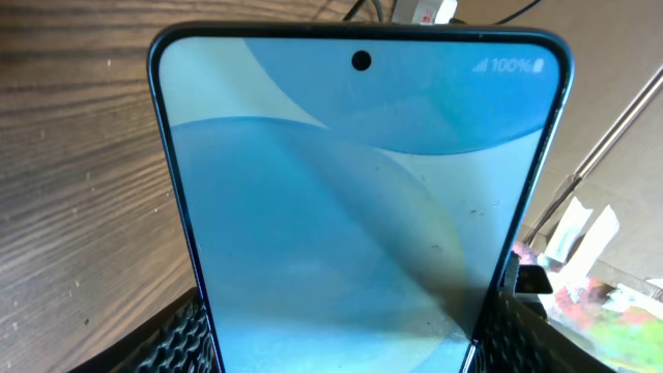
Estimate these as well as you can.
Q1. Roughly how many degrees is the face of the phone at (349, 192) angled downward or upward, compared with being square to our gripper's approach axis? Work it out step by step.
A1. Normal (right, down, forward): [-0.01, 0.48, -0.88]
Fingers: [0.01, -0.44, 0.90]
Result: 3° downward

